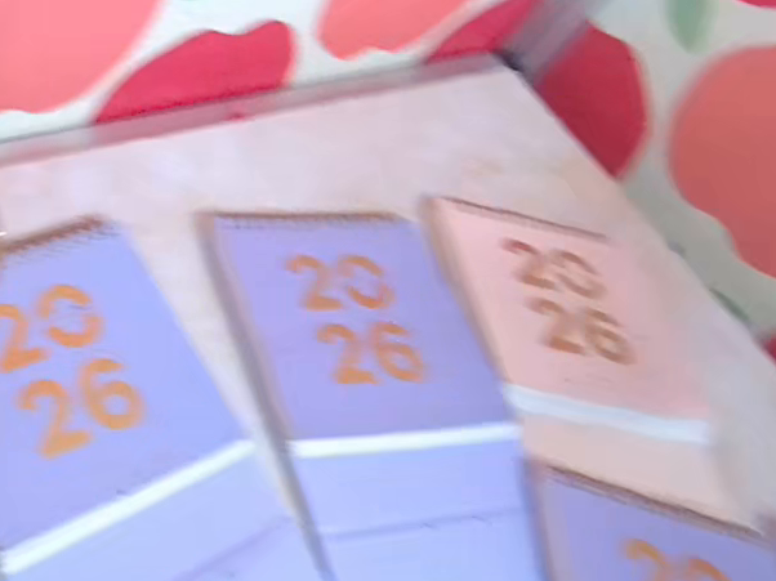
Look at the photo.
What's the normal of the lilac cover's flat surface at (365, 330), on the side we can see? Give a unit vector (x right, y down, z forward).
(0.56, -0.54, -0.63)
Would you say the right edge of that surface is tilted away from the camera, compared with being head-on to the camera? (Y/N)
Y
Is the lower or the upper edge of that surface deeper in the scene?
Upper.
